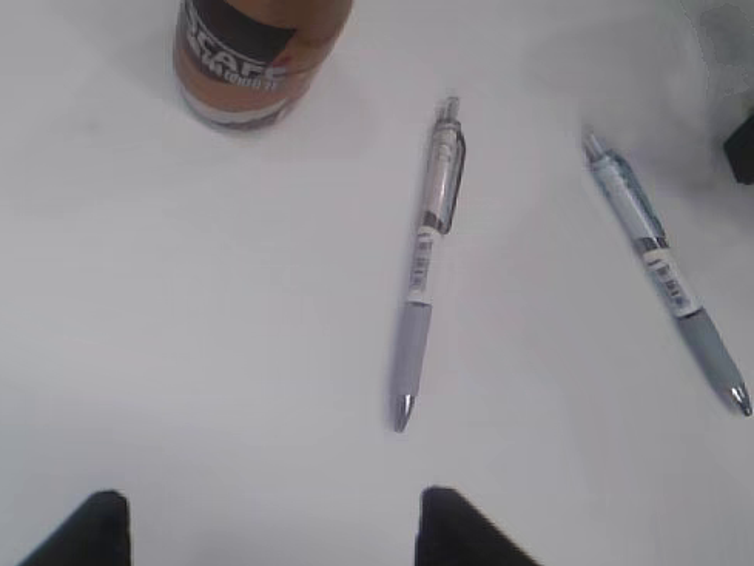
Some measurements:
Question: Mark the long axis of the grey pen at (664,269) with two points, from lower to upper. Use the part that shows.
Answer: (744,417) and (589,130)

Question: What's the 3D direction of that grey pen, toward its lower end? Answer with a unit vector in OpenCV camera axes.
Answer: (0.48, 0.88, 0.03)

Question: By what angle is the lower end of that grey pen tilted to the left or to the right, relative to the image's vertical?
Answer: 28 degrees to the right

